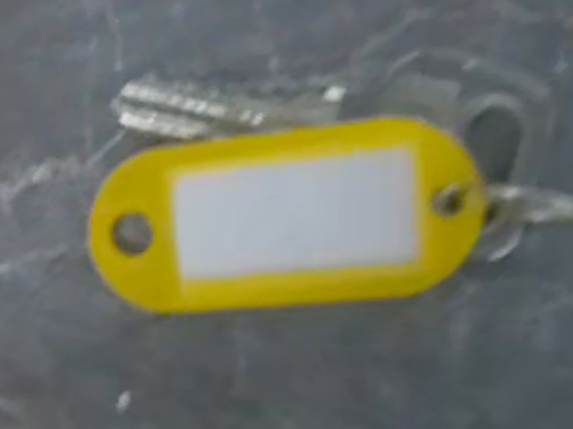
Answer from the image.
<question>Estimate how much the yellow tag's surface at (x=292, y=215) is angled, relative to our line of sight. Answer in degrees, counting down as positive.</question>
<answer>0</answer>
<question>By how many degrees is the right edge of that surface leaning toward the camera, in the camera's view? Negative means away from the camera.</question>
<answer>2</answer>
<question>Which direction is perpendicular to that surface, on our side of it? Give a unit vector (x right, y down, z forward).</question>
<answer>[-0.05, -0.01, -1.00]</answer>
